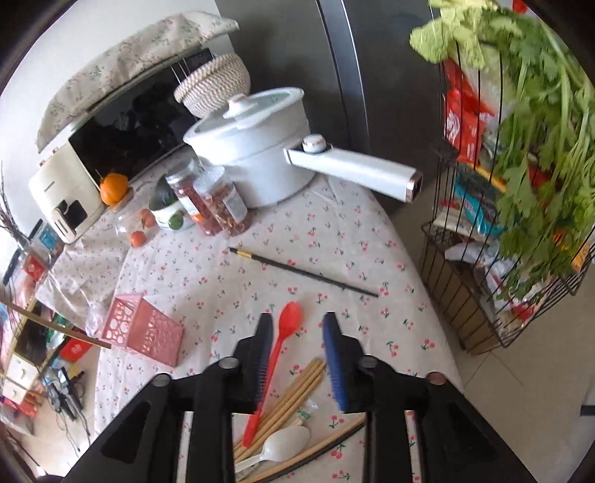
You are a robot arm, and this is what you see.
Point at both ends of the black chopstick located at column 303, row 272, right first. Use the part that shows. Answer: column 378, row 296 and column 228, row 248
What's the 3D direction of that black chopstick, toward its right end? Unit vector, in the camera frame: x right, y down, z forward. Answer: (0.85, 0.22, -0.47)
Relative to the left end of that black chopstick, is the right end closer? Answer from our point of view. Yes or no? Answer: yes
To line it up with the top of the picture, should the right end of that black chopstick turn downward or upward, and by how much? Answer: turn it upward by 18°
